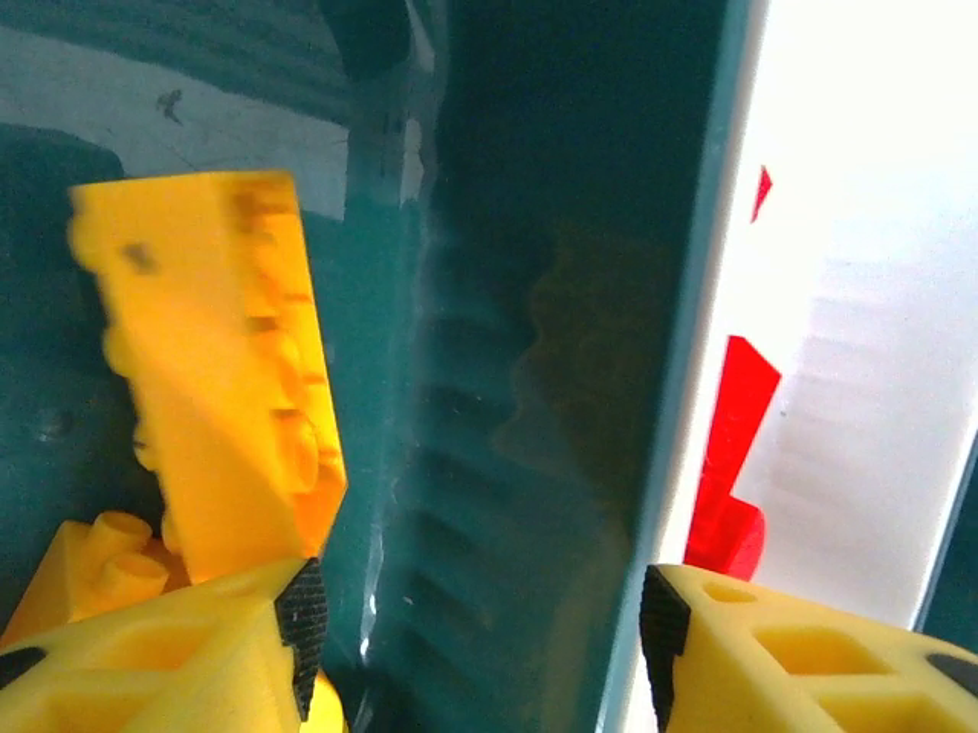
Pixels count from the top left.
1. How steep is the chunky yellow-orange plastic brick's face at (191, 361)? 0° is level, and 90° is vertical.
12 deg
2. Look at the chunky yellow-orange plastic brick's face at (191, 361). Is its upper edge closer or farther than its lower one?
closer
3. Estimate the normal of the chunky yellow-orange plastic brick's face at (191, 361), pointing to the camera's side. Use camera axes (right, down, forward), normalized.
[0.39, 0.19, -0.90]
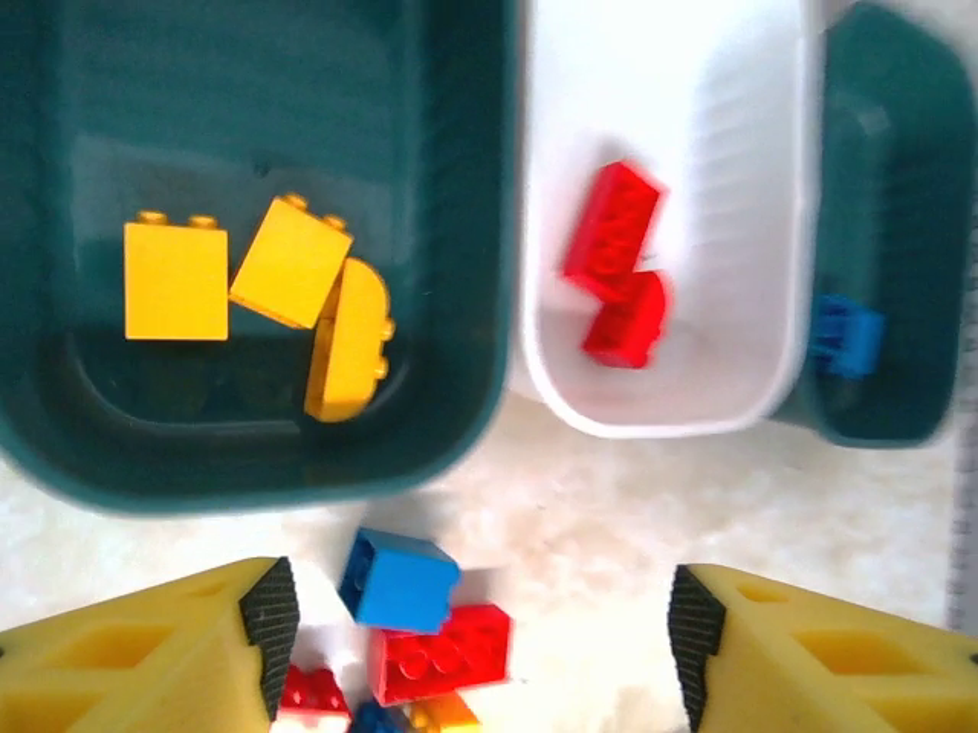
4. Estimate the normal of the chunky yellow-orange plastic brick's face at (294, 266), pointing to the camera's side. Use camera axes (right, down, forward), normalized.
[0.47, 0.04, -0.88]
